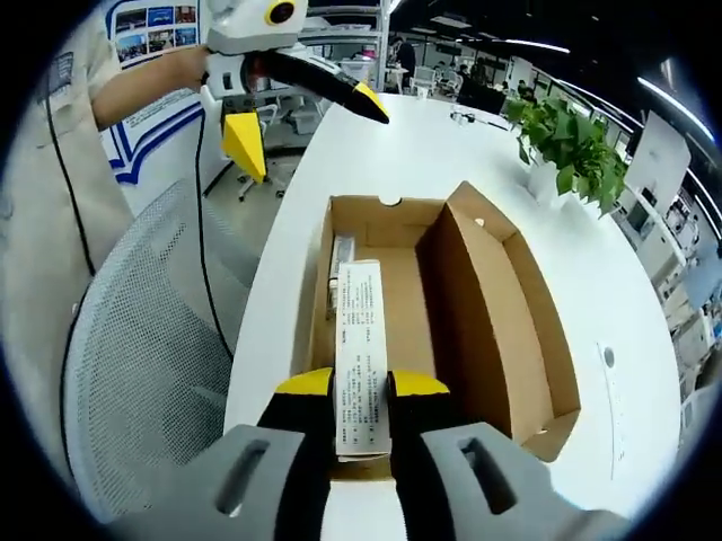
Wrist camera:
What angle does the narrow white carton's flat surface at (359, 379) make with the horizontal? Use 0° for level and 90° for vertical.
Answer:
3°
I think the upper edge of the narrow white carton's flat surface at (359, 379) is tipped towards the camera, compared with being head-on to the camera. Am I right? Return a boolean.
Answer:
False
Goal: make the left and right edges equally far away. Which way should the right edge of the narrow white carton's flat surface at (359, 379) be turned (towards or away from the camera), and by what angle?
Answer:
Turn it 2° away from the camera
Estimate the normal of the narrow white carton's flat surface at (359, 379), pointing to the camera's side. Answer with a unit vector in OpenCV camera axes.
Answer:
x=-0.02, y=-0.60, z=-0.80
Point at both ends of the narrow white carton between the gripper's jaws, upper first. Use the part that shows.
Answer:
(360, 261) and (360, 460)
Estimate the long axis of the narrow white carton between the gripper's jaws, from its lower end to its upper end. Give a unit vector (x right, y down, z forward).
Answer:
x=0.00, y=-0.81, z=0.59
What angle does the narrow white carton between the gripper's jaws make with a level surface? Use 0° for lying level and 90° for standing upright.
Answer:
1°
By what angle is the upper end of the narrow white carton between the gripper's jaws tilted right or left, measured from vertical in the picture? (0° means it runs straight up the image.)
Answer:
0°
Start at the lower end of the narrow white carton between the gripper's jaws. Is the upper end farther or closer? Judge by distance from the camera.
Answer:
Farther
